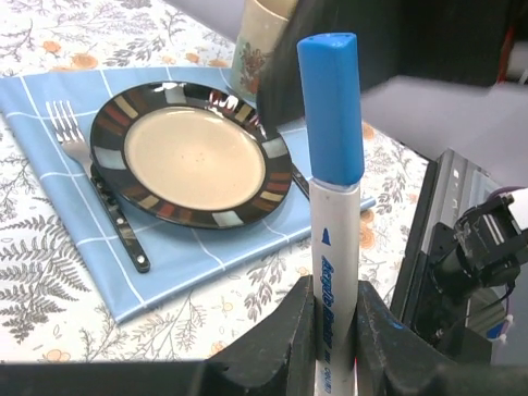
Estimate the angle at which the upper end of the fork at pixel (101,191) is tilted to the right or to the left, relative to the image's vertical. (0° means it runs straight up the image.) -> To the left by 30 deg.
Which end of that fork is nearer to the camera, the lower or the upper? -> The lower end.
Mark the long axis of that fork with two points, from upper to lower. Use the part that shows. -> (49,100) and (147,271)
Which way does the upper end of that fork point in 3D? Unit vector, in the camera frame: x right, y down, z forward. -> [-0.52, -0.74, 0.42]
